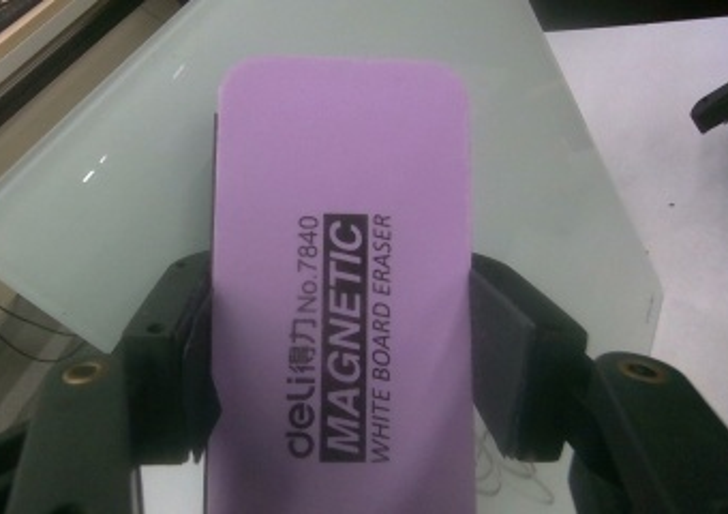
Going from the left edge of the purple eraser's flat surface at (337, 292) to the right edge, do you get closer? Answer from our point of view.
No
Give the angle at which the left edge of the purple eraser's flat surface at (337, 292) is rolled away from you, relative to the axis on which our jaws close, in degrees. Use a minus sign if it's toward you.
-3
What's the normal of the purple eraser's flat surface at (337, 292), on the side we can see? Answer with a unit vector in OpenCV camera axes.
[0.21, -0.08, -0.97]
